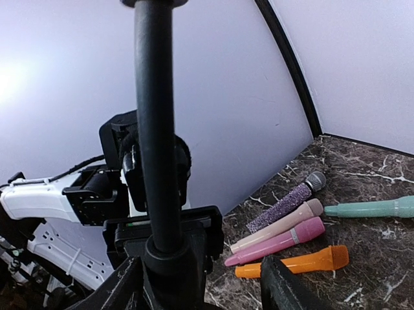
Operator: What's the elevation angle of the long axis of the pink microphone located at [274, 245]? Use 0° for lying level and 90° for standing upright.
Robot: 3 degrees
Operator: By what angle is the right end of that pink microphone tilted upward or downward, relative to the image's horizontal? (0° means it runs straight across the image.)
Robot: 21 degrees up
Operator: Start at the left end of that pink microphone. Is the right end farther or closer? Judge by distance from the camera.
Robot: Closer
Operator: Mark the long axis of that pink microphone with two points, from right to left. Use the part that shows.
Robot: [323, 224] and [224, 262]
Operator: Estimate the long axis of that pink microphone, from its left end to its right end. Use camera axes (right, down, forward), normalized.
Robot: (0.86, -0.44, -0.27)
